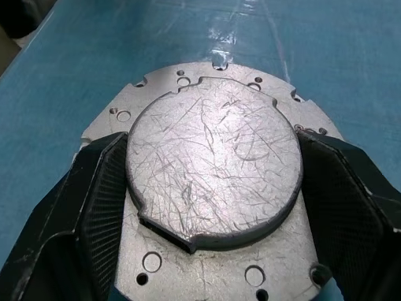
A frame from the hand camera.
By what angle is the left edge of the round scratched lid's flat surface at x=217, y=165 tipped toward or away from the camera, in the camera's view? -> toward the camera by 4°
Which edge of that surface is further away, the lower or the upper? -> the upper edge
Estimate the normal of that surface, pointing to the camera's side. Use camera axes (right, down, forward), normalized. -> [0.02, -0.52, -0.85]
